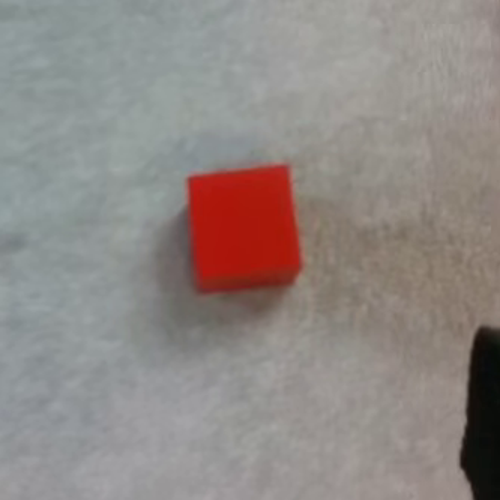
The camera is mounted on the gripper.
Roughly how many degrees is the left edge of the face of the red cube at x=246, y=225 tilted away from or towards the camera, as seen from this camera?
Towards the camera by 3 deg
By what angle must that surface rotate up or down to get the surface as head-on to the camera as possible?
Turn it down by 13 deg
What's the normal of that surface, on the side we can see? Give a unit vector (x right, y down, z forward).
x=0.05, y=-0.20, z=-0.98
